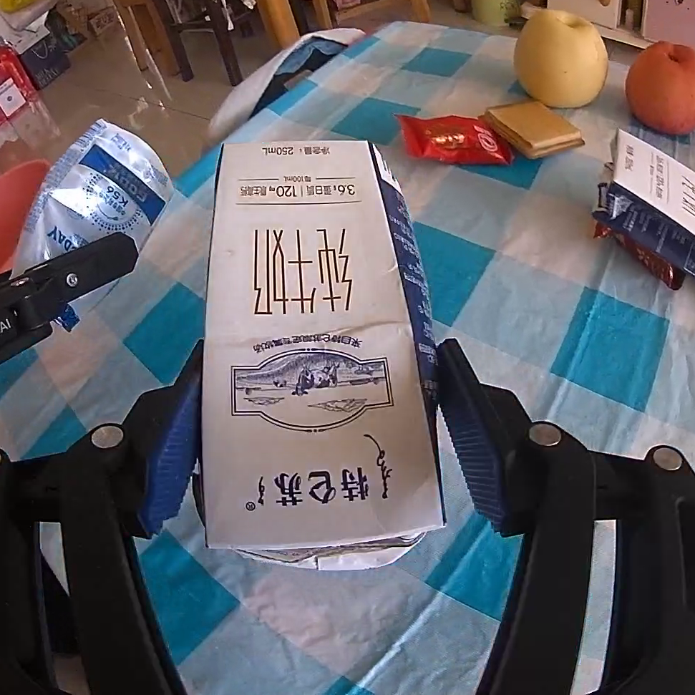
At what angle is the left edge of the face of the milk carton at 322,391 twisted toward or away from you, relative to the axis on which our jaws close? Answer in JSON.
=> {"direction": "toward", "degrees": 1}
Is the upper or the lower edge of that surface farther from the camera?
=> the upper edge
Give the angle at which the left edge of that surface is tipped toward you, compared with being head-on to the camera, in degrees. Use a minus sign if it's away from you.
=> 0
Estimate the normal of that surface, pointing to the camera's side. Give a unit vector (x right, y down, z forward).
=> x=0.05, y=-0.36, z=-0.93
